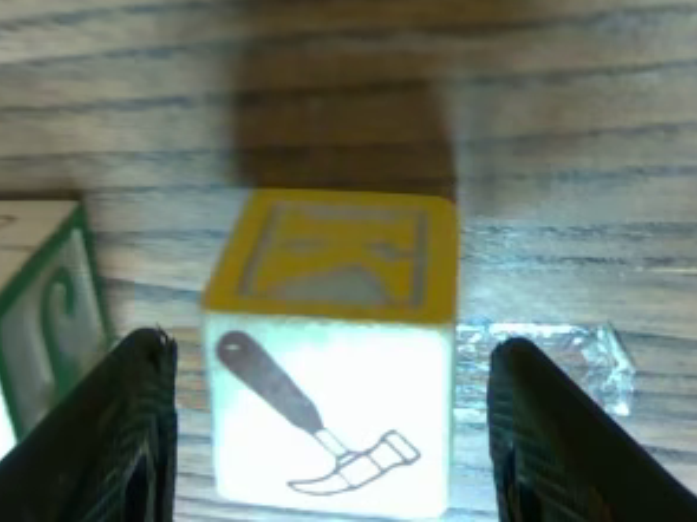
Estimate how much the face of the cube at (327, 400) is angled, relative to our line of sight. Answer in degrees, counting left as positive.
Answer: 11
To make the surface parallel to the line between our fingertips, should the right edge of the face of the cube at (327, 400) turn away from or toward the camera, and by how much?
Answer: turn it away from the camera by 6°
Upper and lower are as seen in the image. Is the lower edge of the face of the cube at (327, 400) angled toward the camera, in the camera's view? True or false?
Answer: false
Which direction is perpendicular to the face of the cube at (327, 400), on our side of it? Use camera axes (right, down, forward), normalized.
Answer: [-0.13, 0.48, -0.87]
